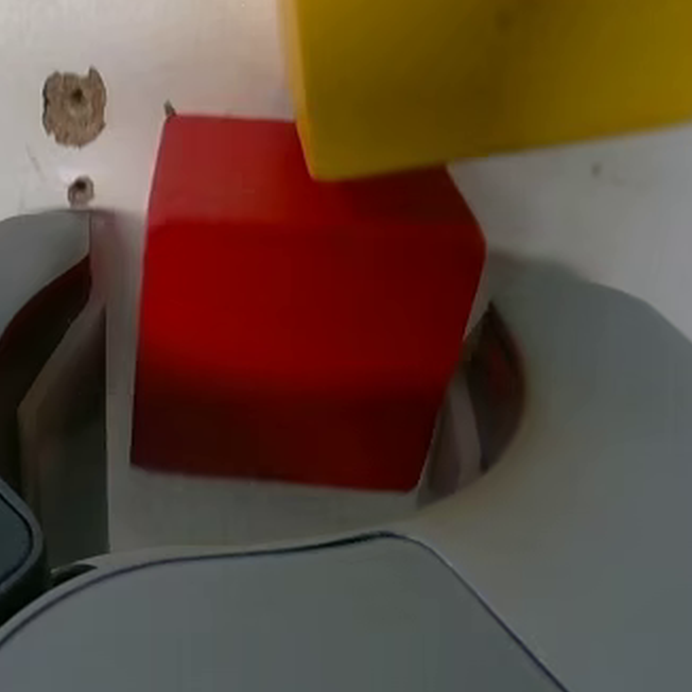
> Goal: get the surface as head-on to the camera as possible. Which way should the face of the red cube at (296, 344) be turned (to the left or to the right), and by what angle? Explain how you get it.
Normal (right, down, forward): [0.10, 0.44, -0.89]
Result: turn it 3 degrees to the left
